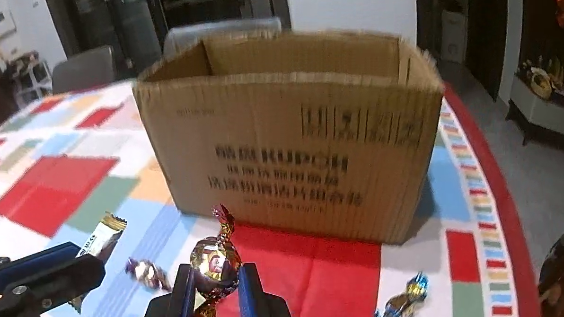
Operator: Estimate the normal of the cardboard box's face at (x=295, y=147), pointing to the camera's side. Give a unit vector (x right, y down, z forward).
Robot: (-0.22, 0.60, -0.77)
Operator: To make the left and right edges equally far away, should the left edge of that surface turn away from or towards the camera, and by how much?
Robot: Turn it 13° towards the camera
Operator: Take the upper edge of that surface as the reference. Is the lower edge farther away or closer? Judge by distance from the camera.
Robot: Farther away
